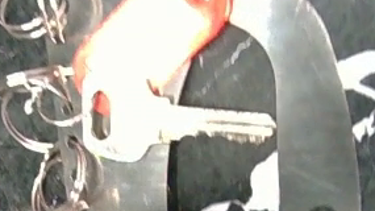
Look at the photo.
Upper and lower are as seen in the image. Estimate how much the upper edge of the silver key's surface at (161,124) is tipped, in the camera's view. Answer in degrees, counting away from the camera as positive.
-12
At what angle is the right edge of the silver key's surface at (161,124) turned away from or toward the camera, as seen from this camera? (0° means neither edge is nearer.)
18 degrees toward the camera
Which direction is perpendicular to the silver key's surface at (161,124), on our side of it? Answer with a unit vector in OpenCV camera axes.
(-0.26, 0.16, -0.95)
